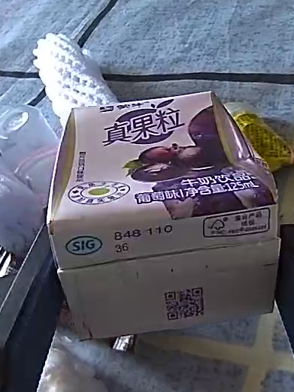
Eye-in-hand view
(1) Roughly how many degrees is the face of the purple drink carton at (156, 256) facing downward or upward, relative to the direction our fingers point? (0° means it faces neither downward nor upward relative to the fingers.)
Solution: 6° downward
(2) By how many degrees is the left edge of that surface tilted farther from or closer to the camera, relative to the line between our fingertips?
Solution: 4° closer to the camera
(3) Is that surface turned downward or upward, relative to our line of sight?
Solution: downward
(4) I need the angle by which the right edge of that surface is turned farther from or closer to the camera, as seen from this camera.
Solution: 4° farther from the camera
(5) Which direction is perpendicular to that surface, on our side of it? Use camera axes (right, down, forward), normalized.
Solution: x=0.03, y=0.49, z=-0.87
